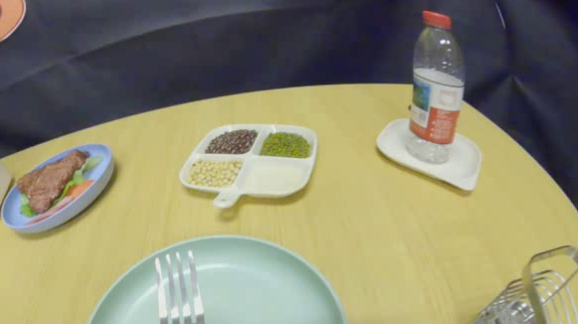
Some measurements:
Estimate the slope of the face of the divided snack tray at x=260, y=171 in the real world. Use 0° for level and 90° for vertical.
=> 3 degrees
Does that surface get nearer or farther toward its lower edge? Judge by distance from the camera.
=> nearer
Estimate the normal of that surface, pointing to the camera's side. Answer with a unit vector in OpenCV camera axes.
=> x=-0.04, y=-0.81, z=-0.58
